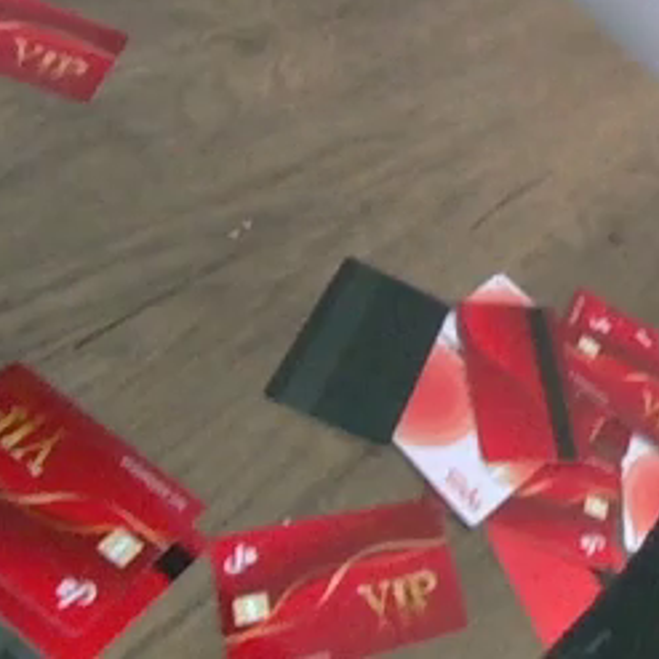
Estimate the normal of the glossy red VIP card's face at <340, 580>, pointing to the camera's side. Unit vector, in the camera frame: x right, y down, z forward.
(0.34, -0.55, -0.76)
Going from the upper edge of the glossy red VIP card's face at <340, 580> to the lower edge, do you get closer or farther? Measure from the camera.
closer
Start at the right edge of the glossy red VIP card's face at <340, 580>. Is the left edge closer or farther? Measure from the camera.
closer
